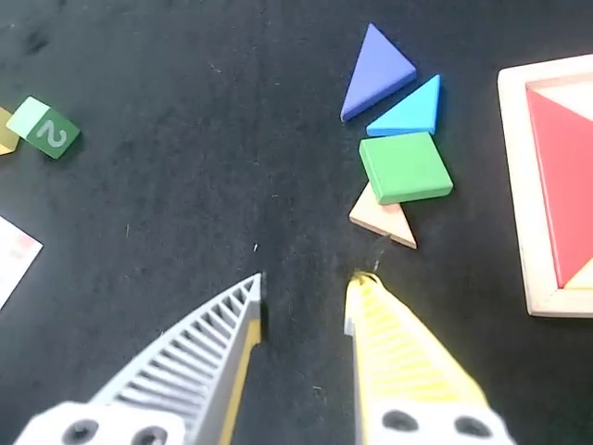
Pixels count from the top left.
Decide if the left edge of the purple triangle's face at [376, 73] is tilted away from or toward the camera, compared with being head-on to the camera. Away.
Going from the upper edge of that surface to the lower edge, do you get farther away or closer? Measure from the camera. Closer.
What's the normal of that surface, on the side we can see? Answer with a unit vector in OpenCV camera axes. (-0.28, -0.43, -0.86)
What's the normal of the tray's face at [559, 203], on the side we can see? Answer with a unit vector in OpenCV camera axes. (-0.32, -0.38, -0.87)
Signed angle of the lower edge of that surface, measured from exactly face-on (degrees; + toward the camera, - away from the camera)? 25
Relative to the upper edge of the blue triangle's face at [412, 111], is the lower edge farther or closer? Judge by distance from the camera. Closer.
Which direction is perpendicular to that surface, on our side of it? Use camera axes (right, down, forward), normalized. (-0.31, -0.39, -0.87)
